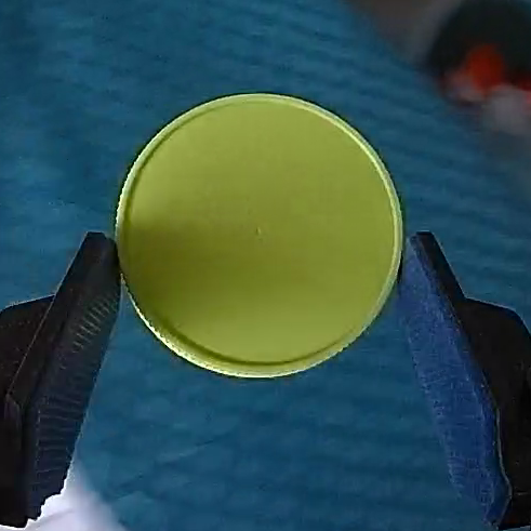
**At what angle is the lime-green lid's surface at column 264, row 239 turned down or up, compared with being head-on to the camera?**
up by 7 degrees

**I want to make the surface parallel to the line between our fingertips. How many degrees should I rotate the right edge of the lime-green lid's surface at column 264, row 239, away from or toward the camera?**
turn it toward the camera by 2 degrees

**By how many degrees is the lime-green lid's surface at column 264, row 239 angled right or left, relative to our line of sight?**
right by 3 degrees

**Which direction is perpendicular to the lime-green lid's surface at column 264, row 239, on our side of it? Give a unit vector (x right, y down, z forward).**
x=0.06, y=-0.09, z=-0.99

